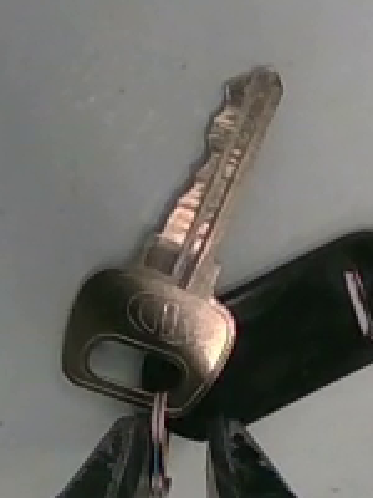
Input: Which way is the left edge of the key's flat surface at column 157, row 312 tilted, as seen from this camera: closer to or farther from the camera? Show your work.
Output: Normal (right, down, forward): [0.22, 0.17, -0.96]
Result: Closer to the camera
